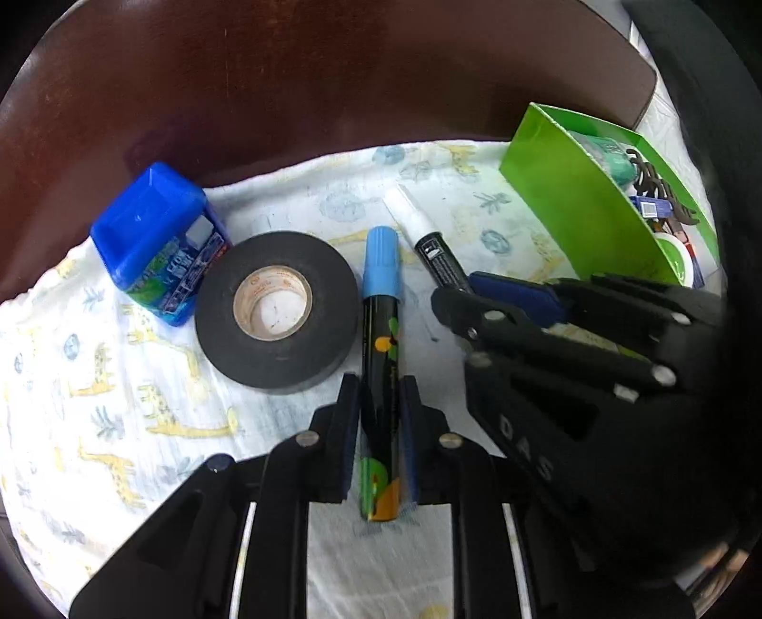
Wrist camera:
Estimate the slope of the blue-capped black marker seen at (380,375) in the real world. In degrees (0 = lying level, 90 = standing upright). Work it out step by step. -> Ends: lower (377,522); upper (384,226)
Axis, upper to lower (right, down, forward): (-0.02, 0.91, -0.42)
Up: (0.11, -0.41, -0.91)
Result: 0 deg.
